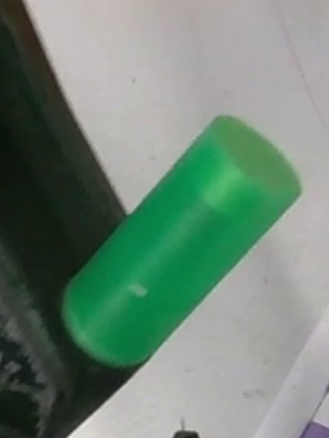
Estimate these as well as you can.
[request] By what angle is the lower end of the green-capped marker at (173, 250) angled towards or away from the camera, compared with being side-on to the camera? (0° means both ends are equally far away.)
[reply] away from the camera by 14°
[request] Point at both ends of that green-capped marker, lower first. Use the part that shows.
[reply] (83, 349) and (270, 143)
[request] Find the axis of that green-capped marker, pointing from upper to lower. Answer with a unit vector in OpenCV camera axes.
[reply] [-0.64, 0.73, 0.22]
